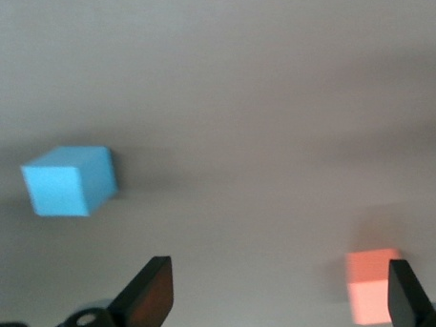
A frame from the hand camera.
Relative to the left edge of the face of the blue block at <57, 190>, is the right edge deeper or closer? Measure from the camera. Closer.
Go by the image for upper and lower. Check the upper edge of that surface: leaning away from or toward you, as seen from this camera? Toward.
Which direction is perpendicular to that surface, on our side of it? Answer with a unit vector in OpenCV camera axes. x=-0.26, y=0.37, z=-0.89
